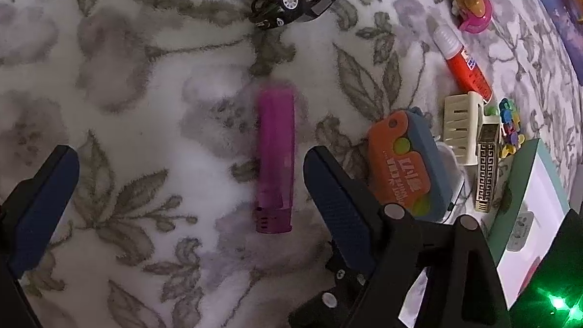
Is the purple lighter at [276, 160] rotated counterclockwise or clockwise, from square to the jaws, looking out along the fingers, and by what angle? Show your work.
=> Ends: upper [277, 86]; lower [271, 233]
Axis, lower to upper (right, down, forward): [0.02, -1.00, 0.00]
Fingers: [-0.31, -0.55, 0.77]
Result: 5 deg clockwise
